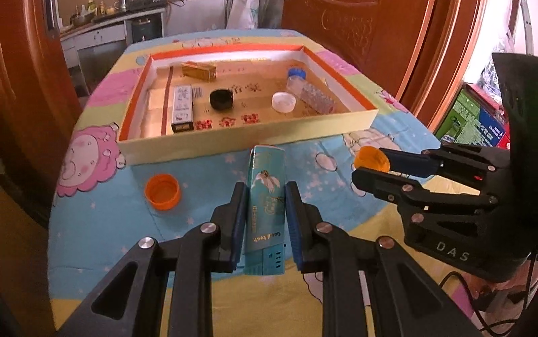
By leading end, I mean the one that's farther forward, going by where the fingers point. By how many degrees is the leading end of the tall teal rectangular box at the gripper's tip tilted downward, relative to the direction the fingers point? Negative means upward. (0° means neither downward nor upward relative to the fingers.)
-38
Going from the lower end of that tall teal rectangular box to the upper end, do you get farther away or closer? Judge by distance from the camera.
farther away
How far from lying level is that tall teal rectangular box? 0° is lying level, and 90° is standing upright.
12 degrees
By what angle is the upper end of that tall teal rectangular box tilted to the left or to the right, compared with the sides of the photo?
2 degrees right
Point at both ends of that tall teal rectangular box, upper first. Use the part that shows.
(268, 145) and (263, 275)
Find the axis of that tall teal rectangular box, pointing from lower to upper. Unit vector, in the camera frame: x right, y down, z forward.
[0.03, -0.89, 0.45]
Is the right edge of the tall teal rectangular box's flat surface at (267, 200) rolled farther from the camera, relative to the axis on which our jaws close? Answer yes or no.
yes
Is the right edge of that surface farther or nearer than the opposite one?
farther
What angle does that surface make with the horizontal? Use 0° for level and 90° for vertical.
11 degrees
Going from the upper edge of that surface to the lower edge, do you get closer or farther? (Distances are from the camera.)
closer
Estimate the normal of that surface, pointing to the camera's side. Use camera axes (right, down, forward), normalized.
[0.16, -0.45, -0.88]
